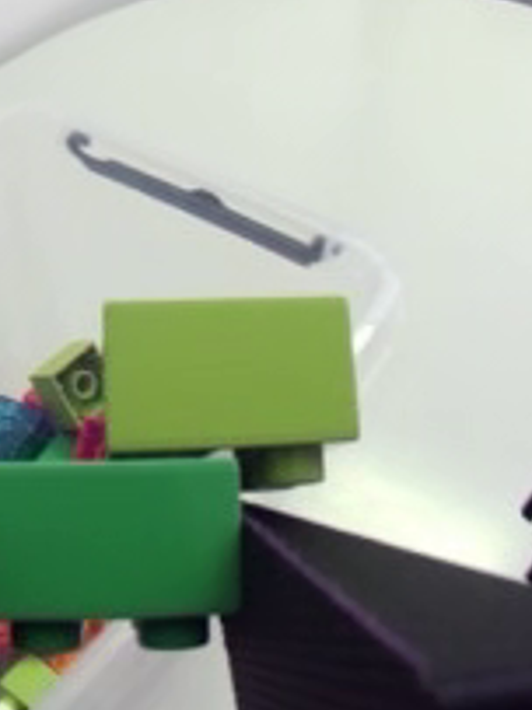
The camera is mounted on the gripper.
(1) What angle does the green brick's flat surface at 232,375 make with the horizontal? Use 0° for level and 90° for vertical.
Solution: 33°.
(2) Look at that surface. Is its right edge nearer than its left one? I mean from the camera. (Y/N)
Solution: N
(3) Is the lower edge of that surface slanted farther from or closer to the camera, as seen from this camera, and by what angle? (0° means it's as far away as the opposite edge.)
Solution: 7° closer.
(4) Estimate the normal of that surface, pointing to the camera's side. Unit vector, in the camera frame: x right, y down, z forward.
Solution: [0.22, -0.14, -0.96]
